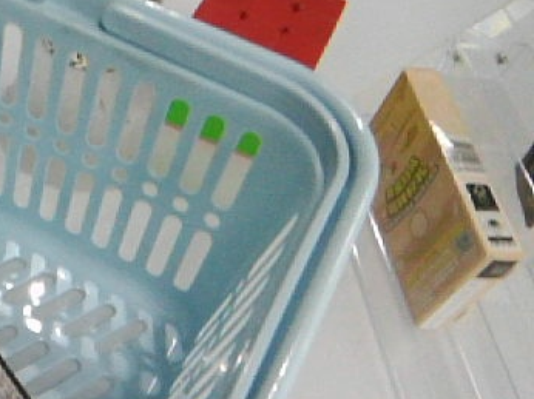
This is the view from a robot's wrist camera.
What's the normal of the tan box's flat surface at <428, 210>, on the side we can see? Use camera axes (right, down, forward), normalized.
(-0.92, -0.04, -0.39)
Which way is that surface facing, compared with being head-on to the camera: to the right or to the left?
to the left
